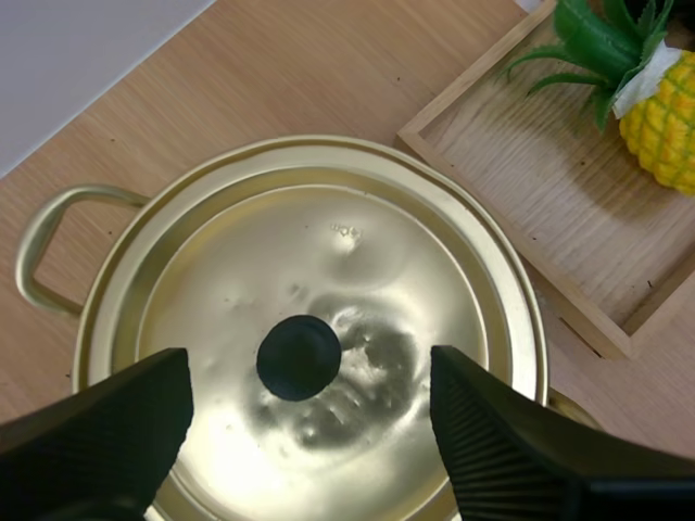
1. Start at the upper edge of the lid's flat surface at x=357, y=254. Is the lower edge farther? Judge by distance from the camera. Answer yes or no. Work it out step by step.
Normal (right, down, forward): [-0.01, -0.20, -0.98]
Result: no
